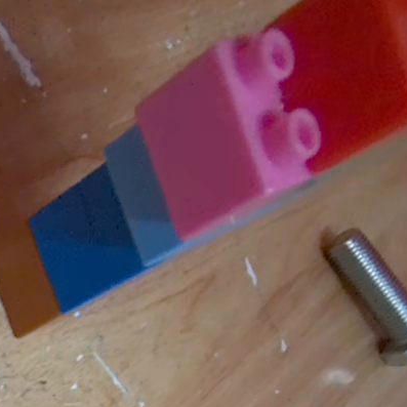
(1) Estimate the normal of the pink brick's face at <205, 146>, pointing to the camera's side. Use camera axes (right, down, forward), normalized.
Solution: (-0.60, 0.23, -0.77)
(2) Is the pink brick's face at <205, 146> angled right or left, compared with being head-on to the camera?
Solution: Left.
